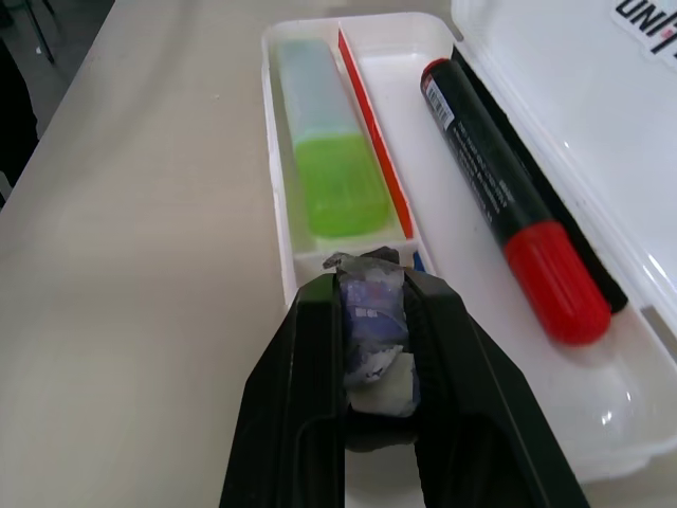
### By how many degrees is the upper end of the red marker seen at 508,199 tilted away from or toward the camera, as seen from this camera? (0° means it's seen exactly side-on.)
36° away.

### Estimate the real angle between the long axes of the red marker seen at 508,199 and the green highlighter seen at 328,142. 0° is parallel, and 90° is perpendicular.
1°.

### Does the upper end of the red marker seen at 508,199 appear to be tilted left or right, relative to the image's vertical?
Left.

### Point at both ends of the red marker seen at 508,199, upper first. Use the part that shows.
429,64 and 591,342

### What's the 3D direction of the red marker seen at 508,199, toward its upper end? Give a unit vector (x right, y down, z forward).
[-0.20, -0.81, 0.55]

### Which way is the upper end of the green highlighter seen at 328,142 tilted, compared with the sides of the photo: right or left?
Left.

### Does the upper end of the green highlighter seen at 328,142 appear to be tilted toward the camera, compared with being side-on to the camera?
No.

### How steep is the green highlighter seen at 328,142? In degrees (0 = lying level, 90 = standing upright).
1°.

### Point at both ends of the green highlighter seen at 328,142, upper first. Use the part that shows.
294,38 and 358,236

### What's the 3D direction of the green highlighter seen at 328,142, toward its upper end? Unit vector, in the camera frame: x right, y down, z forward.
[-0.22, -0.80, 0.55]

